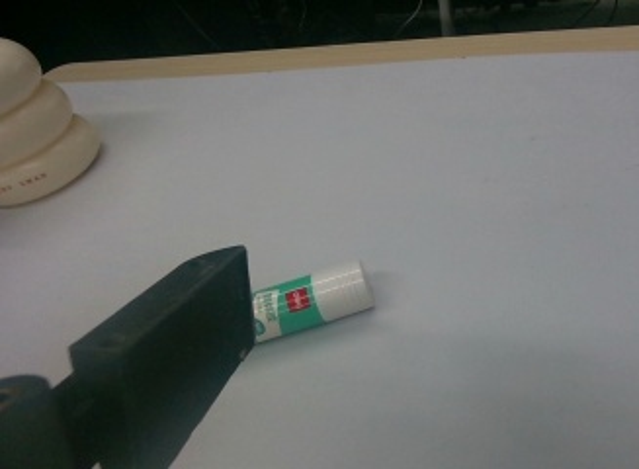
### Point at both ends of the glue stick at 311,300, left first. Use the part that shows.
250,319 and 368,283

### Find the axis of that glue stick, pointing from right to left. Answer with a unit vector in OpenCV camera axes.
[-0.95, 0.29, 0.11]

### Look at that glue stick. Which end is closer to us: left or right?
right

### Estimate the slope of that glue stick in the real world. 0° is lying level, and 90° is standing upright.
2°

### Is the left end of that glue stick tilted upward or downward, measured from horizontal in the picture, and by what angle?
17° down

